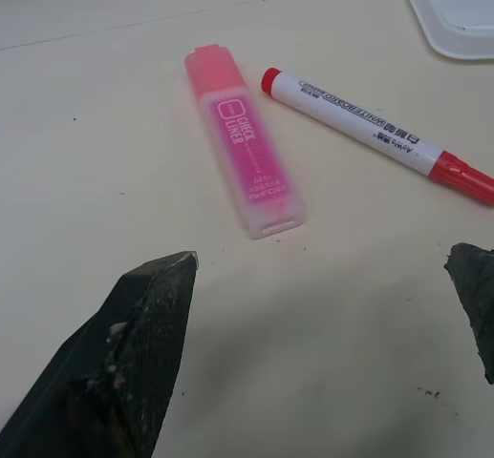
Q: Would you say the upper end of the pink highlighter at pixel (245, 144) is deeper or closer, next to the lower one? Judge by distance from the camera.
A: deeper
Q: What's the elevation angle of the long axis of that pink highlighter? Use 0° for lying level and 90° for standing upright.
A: 1°
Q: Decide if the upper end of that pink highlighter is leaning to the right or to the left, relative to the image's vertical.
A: left
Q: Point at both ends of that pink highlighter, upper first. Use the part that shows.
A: (204, 45) and (281, 233)
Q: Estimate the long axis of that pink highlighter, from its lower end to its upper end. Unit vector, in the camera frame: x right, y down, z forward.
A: x=-0.30, y=-0.82, z=0.48
